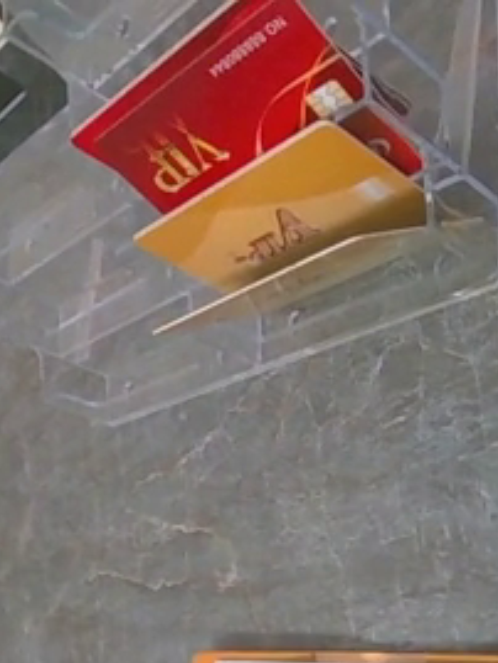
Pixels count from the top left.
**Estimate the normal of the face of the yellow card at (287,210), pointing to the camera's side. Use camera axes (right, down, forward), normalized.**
x=-0.16, y=0.85, z=-0.50

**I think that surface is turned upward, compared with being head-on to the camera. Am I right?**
no

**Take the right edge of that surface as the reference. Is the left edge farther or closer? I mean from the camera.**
farther

